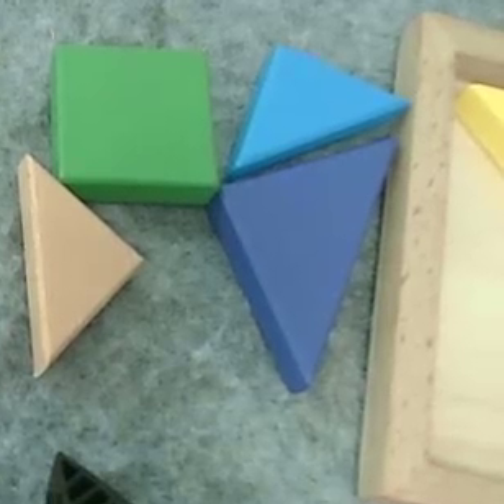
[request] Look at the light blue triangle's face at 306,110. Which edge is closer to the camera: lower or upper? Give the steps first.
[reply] Normal (right, down, forward): (0.41, -0.37, -0.83)
Result: the lower edge
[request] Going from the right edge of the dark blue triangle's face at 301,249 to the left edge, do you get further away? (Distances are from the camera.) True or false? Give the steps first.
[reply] Normal (right, down, forward): (0.40, -0.40, -0.83)
Result: false
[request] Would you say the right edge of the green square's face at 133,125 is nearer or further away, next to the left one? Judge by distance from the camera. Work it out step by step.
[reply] Normal (right, down, forward): (0.39, -0.40, -0.83)
Result: further away
